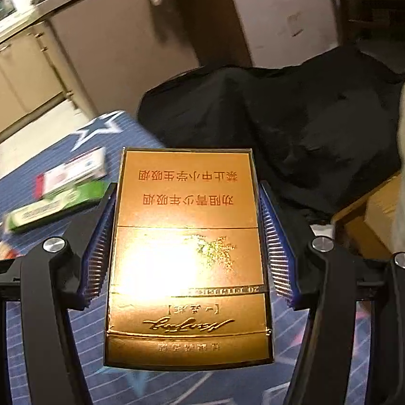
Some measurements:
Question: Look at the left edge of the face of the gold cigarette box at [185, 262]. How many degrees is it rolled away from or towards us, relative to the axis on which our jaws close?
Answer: 3° towards

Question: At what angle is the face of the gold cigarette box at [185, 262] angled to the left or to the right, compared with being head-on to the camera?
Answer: 3° right

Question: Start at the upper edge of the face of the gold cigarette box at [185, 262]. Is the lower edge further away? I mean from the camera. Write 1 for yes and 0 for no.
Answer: 0

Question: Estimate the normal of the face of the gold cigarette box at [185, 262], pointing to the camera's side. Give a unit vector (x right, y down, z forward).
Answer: [0.11, -0.40, -0.91]

